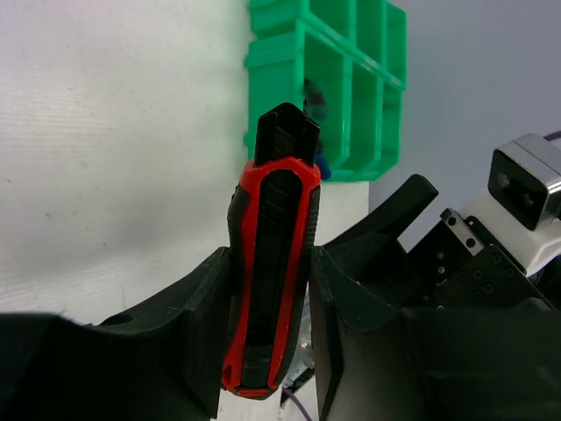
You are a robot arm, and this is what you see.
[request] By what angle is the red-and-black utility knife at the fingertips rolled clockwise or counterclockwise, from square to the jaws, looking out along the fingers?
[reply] clockwise by 8 deg
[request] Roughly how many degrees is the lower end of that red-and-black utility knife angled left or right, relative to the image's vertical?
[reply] left by 6 deg
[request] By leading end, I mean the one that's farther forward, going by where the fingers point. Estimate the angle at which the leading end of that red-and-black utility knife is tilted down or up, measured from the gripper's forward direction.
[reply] up by 59 deg
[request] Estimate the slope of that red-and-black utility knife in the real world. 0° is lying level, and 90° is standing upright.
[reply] 12 deg
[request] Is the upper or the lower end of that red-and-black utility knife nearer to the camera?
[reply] the upper end
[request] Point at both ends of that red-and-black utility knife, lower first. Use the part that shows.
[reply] (256, 398) and (287, 103)
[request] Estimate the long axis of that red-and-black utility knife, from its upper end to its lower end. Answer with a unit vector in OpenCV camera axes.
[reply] (-0.11, 0.94, 0.32)
